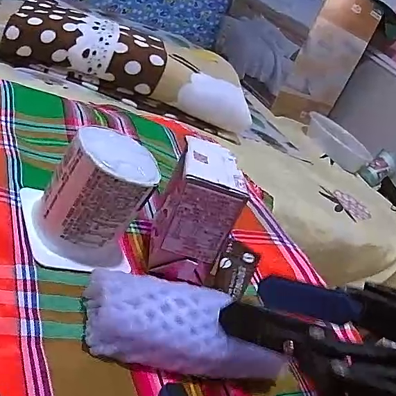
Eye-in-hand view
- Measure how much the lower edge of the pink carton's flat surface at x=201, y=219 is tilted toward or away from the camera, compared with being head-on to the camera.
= 33 degrees away.
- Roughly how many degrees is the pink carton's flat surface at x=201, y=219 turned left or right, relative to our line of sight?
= 2 degrees right.
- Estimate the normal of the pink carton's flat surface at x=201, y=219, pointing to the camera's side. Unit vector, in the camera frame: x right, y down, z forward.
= (0.02, 0.50, -0.87)
